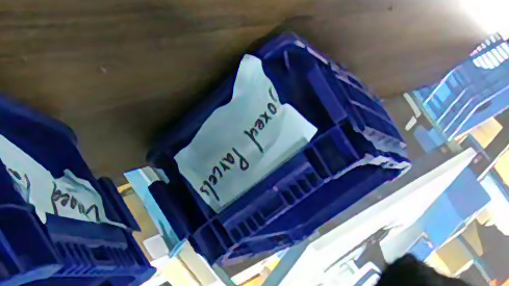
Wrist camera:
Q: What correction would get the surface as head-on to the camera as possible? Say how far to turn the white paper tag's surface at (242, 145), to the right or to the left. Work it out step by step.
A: Normal (right, down, forward): [-0.38, 0.12, -0.92]
Result: turn it right by 23 degrees
